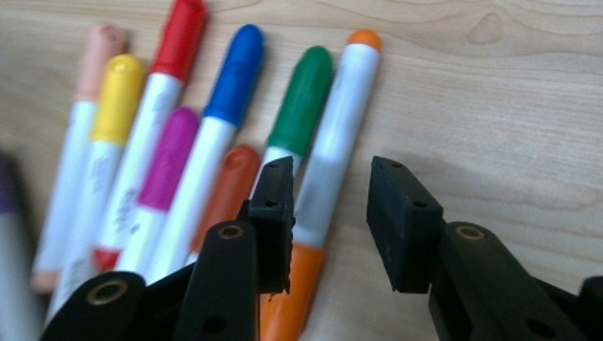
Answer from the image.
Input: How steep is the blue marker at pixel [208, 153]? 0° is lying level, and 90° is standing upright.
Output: 1 deg.
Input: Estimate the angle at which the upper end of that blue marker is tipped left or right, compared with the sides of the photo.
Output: 21 deg right.
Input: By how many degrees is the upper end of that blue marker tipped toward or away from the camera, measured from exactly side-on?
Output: 5 deg away from the camera.
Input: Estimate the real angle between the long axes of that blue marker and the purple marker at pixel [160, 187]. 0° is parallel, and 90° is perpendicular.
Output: 3 deg.
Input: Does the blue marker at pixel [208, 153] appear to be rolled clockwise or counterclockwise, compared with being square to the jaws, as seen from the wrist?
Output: Clockwise.
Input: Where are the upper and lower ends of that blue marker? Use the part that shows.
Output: [258, 27] and [157, 285]
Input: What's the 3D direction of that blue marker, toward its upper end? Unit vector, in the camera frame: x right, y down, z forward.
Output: (0.33, -0.94, 0.13)
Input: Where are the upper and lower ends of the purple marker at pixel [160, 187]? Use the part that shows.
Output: [187, 108] and [130, 273]
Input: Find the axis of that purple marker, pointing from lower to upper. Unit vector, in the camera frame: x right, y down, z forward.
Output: (0.27, -0.95, 0.13)
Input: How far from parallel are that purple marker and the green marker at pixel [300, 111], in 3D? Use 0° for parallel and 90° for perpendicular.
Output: 4 deg.
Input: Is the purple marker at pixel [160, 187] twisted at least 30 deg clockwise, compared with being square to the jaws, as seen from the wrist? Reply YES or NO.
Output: NO
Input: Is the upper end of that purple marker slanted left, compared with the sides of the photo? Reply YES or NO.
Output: NO
